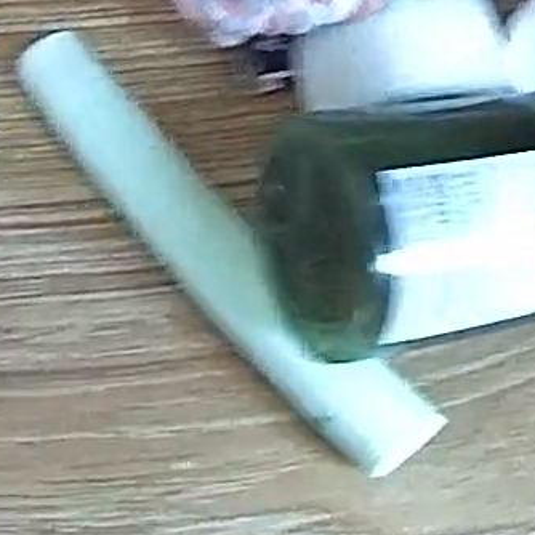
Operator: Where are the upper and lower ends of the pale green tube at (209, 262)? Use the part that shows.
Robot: (35, 39) and (398, 468)
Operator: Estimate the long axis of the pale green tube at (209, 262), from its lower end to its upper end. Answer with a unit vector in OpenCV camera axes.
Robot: (-0.62, -0.74, 0.27)
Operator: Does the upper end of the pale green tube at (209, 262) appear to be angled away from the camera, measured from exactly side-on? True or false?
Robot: True.
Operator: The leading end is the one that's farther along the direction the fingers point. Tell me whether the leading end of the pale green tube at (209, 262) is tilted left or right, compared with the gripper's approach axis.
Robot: Left.
